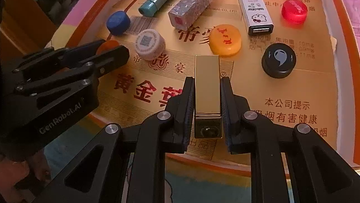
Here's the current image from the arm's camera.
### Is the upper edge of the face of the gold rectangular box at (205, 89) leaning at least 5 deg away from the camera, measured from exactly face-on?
yep

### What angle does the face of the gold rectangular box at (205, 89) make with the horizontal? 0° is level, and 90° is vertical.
4 deg

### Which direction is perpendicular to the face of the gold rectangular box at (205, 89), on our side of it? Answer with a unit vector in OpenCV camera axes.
(-0.23, -0.35, -0.91)

